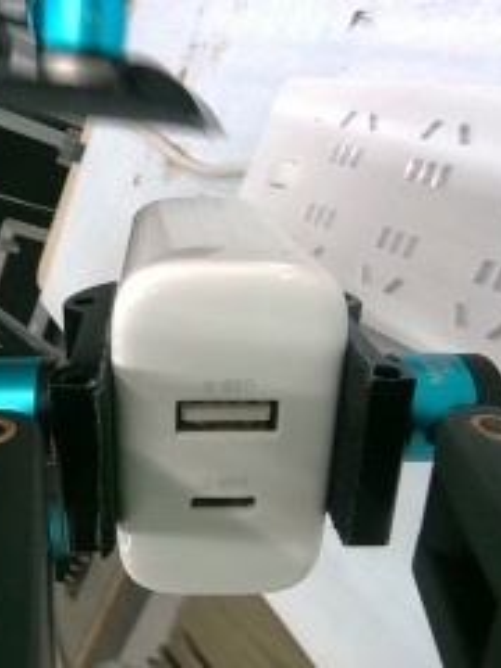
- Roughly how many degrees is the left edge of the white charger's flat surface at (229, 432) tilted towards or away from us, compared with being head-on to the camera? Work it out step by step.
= Normal (right, down, forward): x=0.16, y=0.30, z=-0.94
Result: 8° towards.
